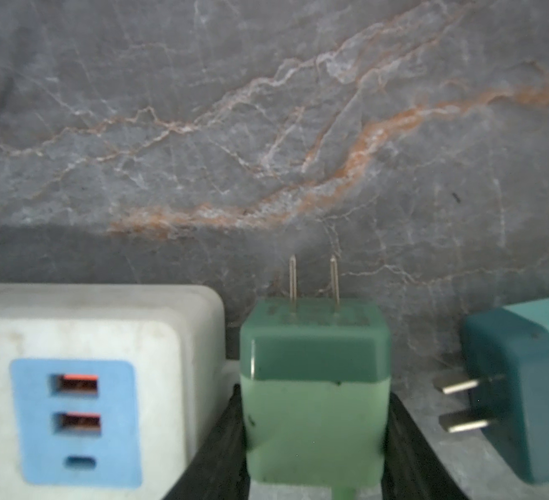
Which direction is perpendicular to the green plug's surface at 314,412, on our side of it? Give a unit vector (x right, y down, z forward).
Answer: (-0.16, 0.17, -0.97)
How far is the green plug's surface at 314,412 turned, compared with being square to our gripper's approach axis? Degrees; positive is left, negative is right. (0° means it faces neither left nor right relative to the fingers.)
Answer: 2
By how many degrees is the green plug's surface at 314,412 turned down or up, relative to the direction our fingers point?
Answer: 17° up
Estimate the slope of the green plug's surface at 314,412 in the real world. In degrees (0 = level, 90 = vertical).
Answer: 4°
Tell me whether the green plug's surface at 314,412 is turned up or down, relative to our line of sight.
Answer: down
